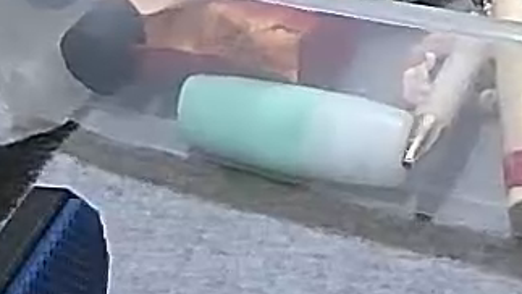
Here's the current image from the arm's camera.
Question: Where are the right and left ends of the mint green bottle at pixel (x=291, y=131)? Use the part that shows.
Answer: (x=409, y=152) and (x=174, y=109)

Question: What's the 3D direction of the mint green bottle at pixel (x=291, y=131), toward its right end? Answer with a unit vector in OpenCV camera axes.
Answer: (0.85, 0.16, -0.50)

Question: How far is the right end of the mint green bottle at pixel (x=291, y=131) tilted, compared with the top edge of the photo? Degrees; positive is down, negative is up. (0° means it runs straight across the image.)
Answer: 10

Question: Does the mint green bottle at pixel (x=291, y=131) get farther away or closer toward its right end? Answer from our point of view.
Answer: Closer.

